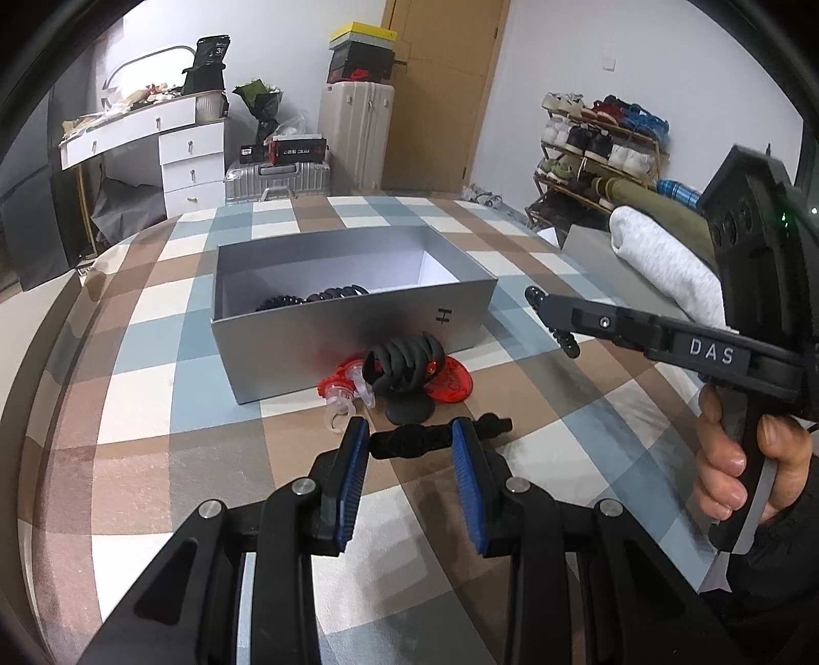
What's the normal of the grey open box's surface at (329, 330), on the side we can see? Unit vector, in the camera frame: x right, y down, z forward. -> x=0.45, y=0.61, z=-0.65
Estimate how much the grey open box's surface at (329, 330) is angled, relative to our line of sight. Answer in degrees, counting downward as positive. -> 39
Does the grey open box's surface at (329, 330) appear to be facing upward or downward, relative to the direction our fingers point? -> Down.
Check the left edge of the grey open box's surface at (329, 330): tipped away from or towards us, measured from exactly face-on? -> Towards.
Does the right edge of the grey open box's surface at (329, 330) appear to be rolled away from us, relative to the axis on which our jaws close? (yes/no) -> Yes.
